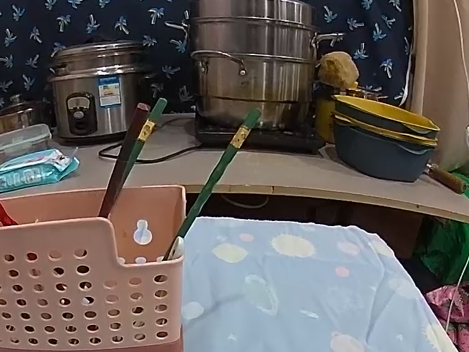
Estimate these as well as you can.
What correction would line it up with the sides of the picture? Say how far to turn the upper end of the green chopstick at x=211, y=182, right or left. Turn it left by 31°
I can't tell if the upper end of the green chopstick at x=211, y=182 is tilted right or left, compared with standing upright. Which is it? Right
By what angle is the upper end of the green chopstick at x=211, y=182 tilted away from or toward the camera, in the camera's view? Away by 3°
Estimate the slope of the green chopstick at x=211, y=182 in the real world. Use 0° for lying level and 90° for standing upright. 53°
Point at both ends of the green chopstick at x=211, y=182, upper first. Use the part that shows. x=258, y=108 and x=166, y=259
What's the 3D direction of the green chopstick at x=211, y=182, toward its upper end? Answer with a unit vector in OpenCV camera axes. (0.51, -0.86, 0.09)
